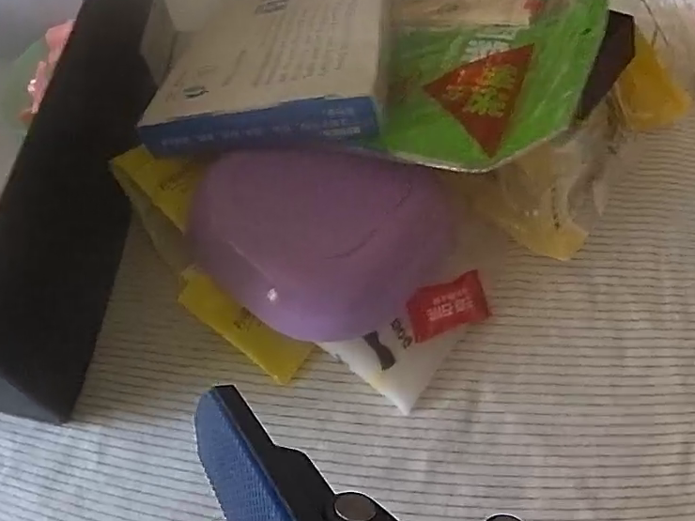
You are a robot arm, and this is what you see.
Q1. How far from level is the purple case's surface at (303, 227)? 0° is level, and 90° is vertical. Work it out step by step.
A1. Normal (right, down, forward): x=-0.04, y=-0.47, z=-0.88
Up: x=-0.02, y=-0.51, z=-0.86
Result: 3°

